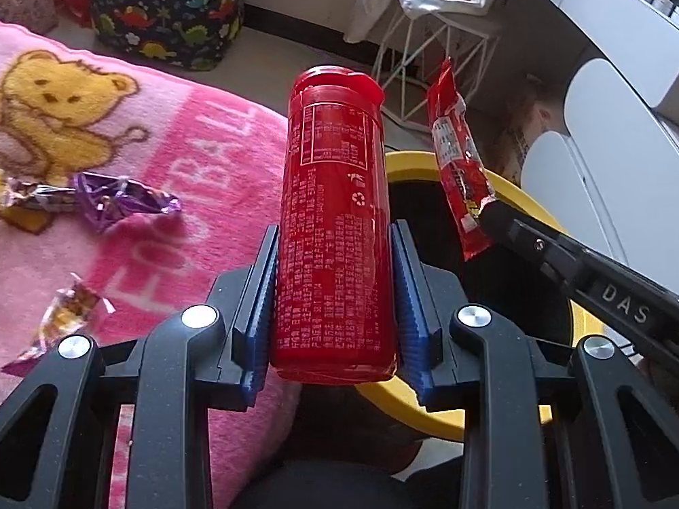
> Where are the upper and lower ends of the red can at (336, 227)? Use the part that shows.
(334, 66) and (337, 386)
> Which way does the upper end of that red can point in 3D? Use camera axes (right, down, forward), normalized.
(-0.01, -0.94, 0.34)
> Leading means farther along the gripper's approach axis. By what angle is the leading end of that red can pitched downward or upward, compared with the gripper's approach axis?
39° upward
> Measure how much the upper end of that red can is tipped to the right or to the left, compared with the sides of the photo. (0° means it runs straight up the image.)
1° to the left
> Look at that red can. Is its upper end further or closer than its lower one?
further
